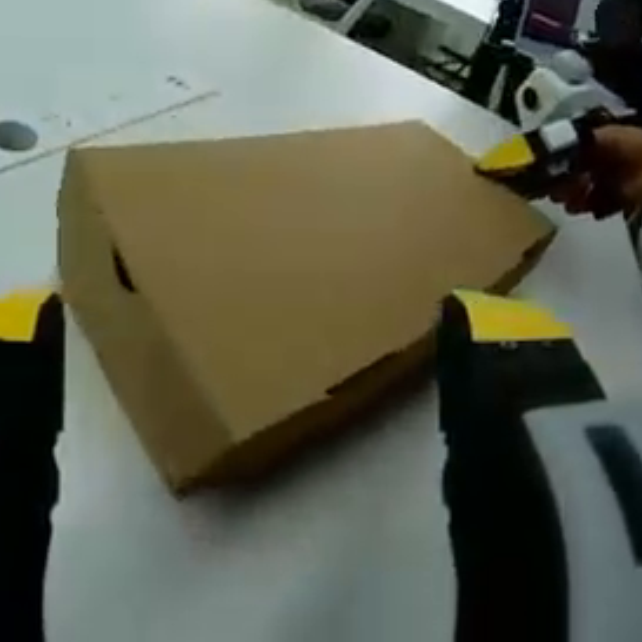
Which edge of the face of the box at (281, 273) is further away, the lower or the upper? The upper edge
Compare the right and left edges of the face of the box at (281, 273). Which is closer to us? The left edge
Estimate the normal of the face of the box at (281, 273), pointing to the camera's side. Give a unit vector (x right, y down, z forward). [0.39, -0.59, -0.70]
